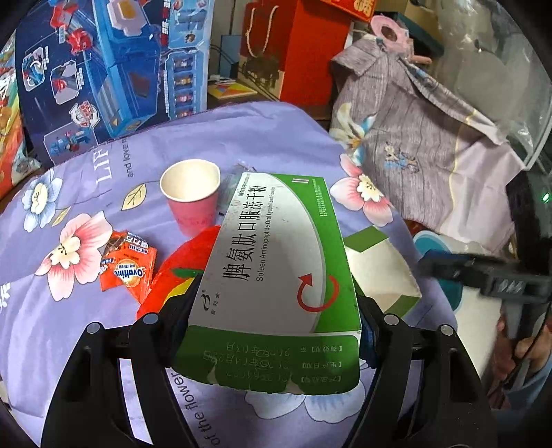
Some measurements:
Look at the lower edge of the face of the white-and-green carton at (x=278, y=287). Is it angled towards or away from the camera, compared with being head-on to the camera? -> towards
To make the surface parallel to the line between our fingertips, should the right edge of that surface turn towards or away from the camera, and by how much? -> turn it 1° away from the camera
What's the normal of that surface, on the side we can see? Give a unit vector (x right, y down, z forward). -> (0.01, -0.77, -0.63)
